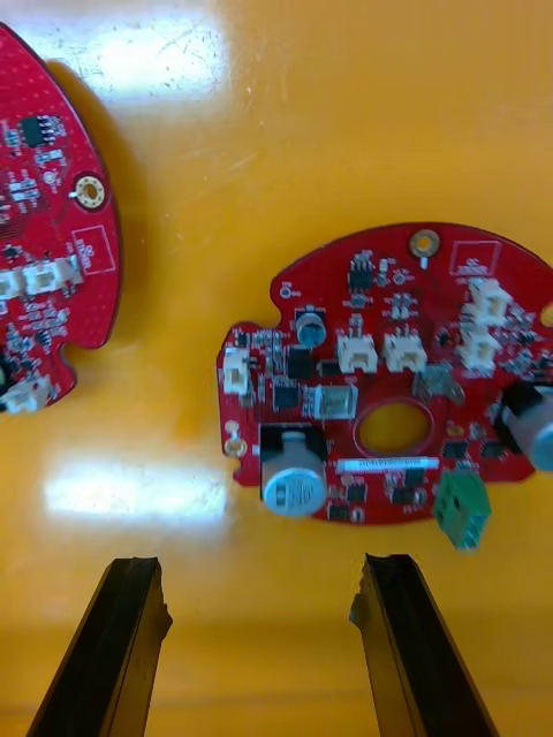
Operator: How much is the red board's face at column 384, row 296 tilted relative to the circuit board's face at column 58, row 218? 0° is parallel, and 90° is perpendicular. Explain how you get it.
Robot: Normal (right, down, forward): [0.04, 0.52, -0.86]
Other normal: [-0.05, 0.37, -0.93]
Result: 11 degrees
